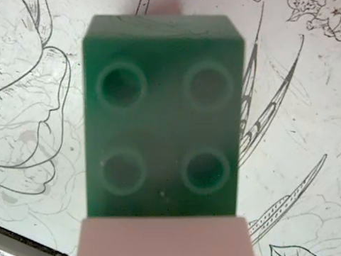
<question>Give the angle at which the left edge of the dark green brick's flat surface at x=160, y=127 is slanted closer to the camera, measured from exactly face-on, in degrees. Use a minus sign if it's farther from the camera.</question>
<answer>3</answer>
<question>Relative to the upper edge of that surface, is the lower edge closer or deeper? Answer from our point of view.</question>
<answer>Deeper.</answer>
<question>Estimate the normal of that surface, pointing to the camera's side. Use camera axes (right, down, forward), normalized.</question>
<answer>(0.07, 0.35, -0.94)</answer>
